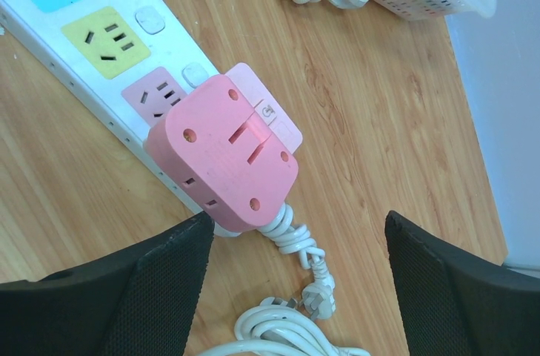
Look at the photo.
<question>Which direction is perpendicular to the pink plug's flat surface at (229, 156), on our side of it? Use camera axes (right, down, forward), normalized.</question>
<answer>(0.65, -0.22, -0.73)</answer>
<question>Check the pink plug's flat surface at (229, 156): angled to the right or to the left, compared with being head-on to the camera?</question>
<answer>Right</answer>
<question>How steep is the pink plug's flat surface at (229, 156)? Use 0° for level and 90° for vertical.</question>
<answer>12°</answer>
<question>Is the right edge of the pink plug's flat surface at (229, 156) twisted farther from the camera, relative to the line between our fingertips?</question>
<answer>Yes</answer>
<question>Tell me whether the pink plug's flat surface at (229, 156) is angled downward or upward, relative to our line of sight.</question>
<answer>Up</answer>
